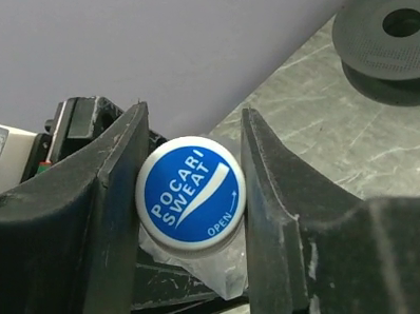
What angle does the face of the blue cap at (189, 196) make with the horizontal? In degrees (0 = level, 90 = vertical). 30°.
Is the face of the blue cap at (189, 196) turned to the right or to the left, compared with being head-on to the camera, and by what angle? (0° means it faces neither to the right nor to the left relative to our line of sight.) 5° to the left.
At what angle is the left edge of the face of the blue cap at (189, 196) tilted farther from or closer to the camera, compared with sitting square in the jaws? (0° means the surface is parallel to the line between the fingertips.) 1° farther from the camera.
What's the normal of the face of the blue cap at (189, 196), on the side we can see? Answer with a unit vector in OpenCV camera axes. x=-0.04, y=-0.16, z=-0.99
